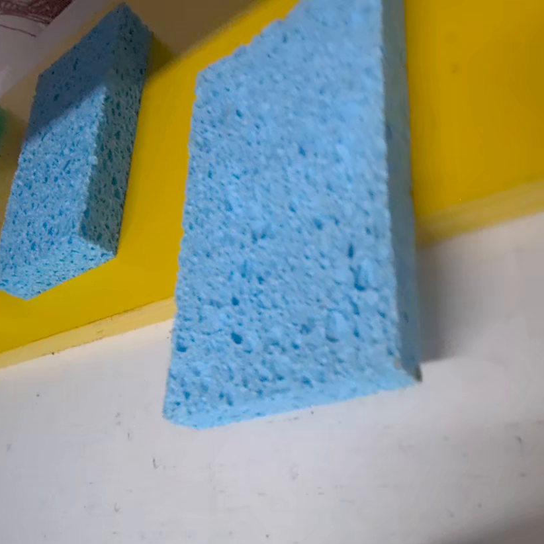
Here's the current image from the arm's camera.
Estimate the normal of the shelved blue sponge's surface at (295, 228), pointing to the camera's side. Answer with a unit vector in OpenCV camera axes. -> (-0.65, -0.41, -0.64)
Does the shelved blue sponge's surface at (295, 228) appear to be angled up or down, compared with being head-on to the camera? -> up
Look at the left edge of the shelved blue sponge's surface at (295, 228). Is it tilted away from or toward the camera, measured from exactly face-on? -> away
